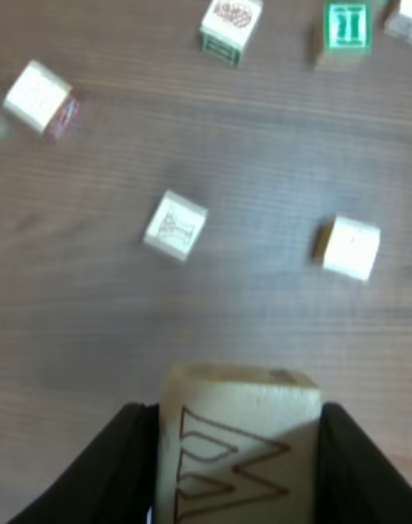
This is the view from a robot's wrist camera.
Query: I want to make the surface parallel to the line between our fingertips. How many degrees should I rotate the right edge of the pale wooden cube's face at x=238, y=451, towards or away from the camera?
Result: Turn it 2 degrees towards the camera.
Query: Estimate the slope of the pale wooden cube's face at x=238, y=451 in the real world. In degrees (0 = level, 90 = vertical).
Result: 5 degrees.
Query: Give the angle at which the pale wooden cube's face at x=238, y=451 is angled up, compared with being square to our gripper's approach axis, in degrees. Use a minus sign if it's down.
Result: 30
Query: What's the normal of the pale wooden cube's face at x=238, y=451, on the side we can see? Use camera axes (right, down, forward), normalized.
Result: x=0.00, y=-0.07, z=-1.00
